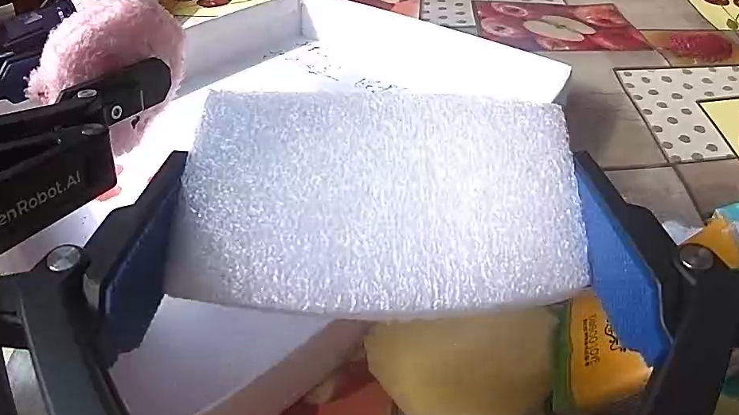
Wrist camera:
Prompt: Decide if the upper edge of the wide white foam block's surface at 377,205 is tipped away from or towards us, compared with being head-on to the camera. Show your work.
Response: Normal (right, down, forward): (0.02, -0.34, -0.94)
Result: away

